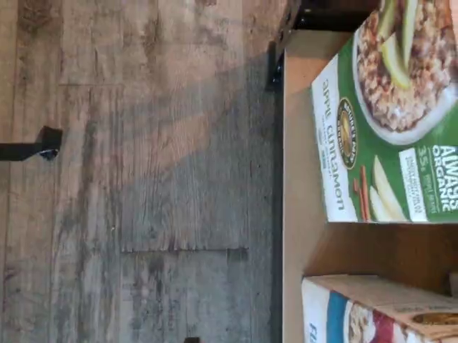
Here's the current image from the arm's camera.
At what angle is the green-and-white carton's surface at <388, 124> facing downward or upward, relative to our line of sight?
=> 7 degrees down
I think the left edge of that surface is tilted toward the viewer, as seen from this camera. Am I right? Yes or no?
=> no
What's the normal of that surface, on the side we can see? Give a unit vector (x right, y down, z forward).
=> x=-0.99, y=0.09, z=-0.09
